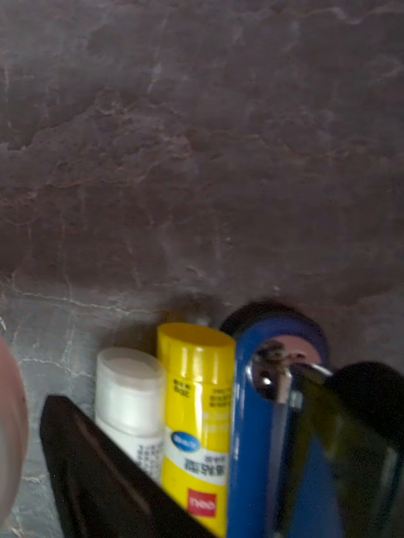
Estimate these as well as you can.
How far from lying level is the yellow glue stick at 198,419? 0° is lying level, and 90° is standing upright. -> 4°
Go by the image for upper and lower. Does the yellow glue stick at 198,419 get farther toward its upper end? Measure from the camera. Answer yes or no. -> no
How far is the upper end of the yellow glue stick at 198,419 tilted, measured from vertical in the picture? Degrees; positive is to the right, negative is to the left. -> -1
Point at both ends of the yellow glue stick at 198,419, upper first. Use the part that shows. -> 196,324 and 200,528
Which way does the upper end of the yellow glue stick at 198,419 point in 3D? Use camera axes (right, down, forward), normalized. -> (0.02, -0.99, -0.15)
